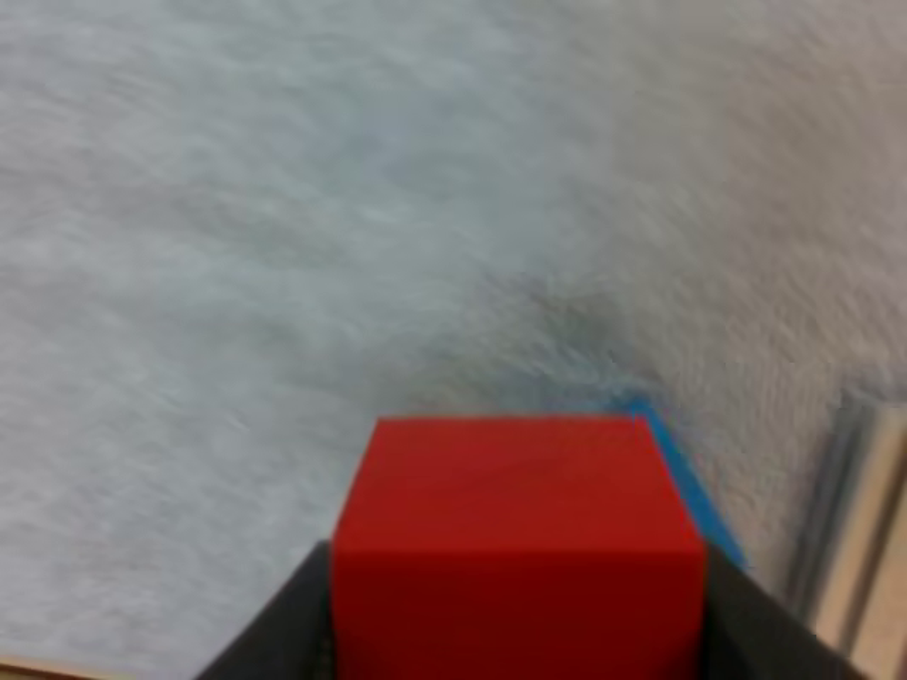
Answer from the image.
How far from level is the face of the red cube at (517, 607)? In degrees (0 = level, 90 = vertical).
3°
